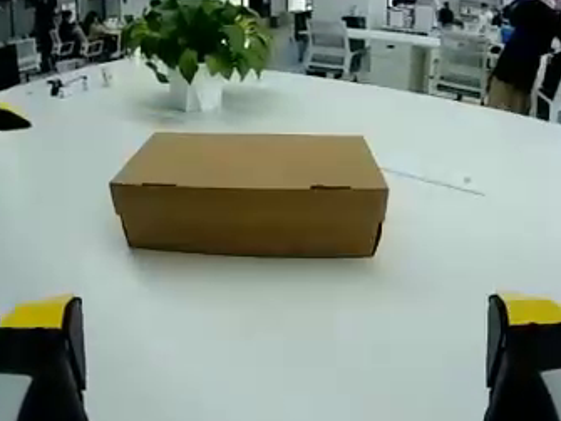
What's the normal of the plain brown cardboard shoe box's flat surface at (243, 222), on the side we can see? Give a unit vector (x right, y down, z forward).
(-0.03, 0.56, -0.83)

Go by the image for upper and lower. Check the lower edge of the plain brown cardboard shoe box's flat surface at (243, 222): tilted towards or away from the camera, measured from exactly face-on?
away from the camera

